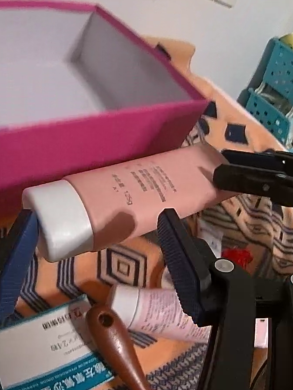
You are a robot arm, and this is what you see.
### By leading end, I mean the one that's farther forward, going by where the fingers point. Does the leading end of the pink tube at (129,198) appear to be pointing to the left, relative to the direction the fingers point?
No.

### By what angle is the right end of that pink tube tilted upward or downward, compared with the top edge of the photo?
21° up.

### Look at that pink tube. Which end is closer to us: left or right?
Left.

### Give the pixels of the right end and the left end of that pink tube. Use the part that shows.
(225,159) and (31,232)

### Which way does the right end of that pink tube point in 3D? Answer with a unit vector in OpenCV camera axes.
(0.70, -0.28, 0.65)

